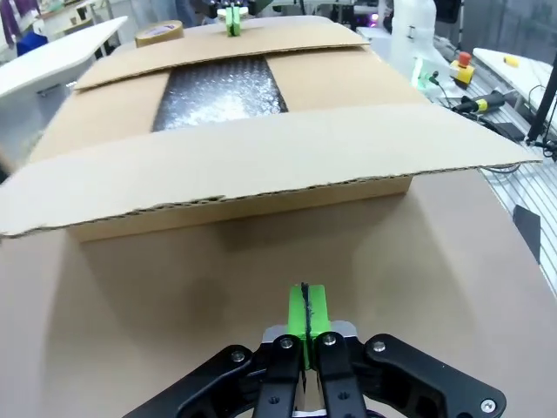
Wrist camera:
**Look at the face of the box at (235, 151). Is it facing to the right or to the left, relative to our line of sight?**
left

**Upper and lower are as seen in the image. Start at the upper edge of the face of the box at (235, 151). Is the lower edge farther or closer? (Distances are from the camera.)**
closer

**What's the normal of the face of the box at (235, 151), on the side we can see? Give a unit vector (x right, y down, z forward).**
(-0.08, -0.85, -0.52)

